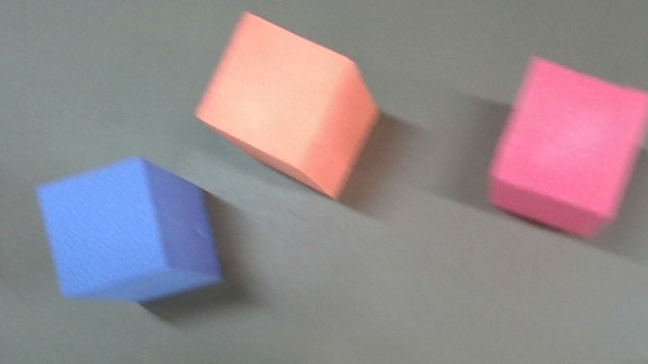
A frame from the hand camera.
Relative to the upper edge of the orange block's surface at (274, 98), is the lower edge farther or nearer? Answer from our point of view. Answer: Nearer.
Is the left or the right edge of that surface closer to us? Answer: Right.
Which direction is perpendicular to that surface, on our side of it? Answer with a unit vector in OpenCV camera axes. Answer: (-0.30, -0.24, -0.92)
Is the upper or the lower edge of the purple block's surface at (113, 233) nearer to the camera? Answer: Lower.
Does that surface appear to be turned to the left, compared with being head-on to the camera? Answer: Yes.
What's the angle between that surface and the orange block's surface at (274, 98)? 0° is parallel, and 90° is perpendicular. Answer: 2°.
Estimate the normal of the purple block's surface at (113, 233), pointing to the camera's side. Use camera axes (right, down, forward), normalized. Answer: (-0.28, -0.26, -0.92)
